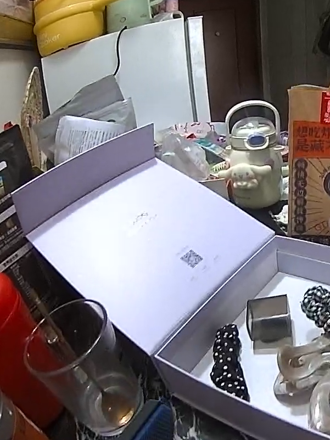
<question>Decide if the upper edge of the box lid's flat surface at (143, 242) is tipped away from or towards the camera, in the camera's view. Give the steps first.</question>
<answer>Normal (right, down, forward): x=0.05, y=-0.73, z=-0.68
Result: away</answer>
